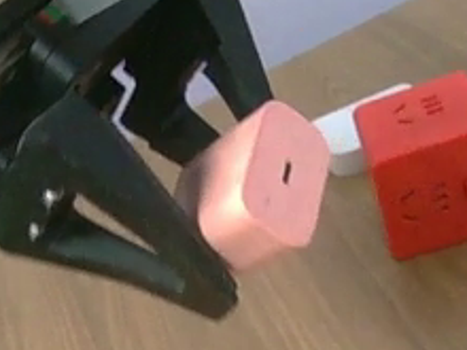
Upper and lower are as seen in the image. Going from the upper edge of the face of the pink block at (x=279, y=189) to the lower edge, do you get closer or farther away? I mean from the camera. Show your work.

Normal (right, down, forward): x=0.68, y=-0.32, z=-0.66
Result: closer

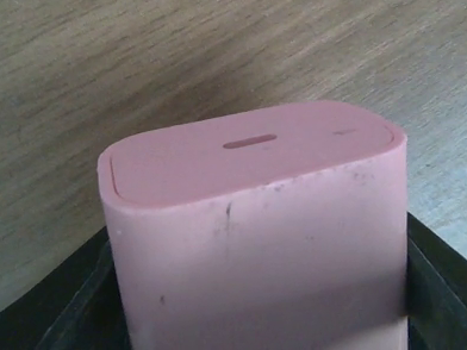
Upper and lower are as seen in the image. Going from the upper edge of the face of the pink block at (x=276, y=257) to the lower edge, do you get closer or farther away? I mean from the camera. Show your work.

Normal (right, down, forward): x=0.20, y=0.44, z=-0.87
Result: farther away

